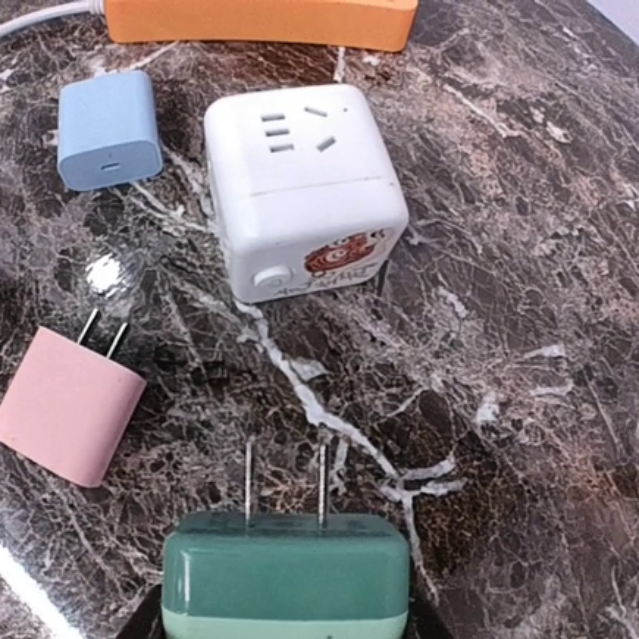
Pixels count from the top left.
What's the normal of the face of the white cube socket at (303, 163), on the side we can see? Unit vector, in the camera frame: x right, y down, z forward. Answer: x=0.14, y=-0.28, z=-0.95
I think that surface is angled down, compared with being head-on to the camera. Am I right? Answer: no
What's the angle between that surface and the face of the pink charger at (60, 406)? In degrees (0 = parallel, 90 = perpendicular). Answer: 2°
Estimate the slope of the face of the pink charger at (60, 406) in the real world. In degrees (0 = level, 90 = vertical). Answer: 1°
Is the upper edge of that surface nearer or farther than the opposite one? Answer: farther
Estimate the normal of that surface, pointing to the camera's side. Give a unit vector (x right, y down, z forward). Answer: x=0.14, y=-0.32, z=-0.94
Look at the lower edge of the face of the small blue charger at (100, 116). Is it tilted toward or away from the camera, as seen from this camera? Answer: toward
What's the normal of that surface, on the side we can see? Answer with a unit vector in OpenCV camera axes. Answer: x=0.16, y=-0.31, z=-0.94
